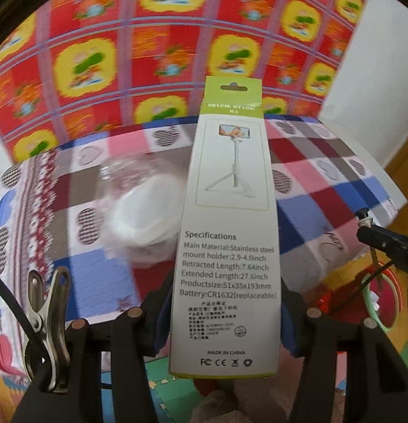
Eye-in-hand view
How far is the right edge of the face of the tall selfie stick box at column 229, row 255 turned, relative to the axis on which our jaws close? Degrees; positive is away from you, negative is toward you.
4

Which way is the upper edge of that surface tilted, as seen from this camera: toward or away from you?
Away

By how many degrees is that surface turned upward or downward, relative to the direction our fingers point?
41 deg up

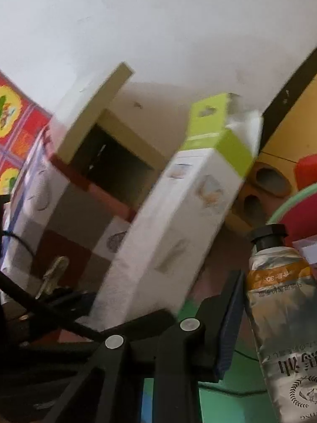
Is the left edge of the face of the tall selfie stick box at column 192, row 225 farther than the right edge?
No

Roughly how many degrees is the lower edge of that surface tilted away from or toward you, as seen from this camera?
9 deg away

